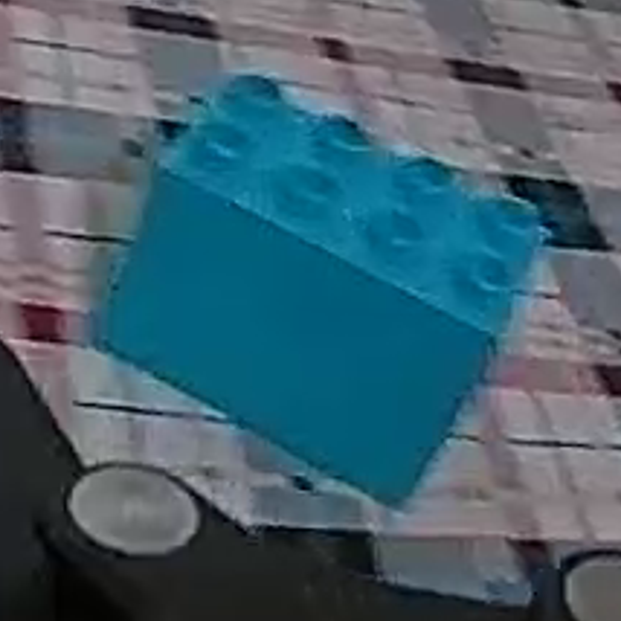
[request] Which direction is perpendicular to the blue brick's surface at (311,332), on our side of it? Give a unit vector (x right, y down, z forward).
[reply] (-0.30, 0.50, -0.81)
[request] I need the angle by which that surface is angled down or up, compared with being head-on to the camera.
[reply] 32 degrees down
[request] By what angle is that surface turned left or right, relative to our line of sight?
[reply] 20 degrees left
